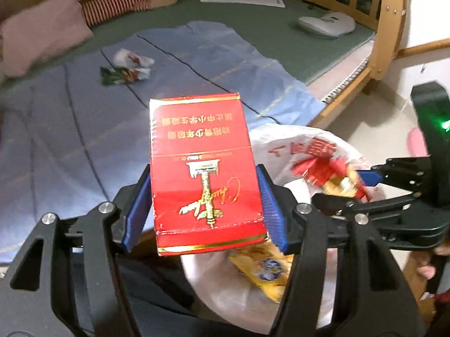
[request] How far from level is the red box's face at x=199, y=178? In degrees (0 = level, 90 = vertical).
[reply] 16°
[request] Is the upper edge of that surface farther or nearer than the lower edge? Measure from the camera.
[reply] farther
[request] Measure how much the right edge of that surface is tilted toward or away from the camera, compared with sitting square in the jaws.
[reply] 3° away
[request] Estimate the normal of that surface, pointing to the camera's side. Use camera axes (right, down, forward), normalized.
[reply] x=0.15, y=-0.26, z=-0.95
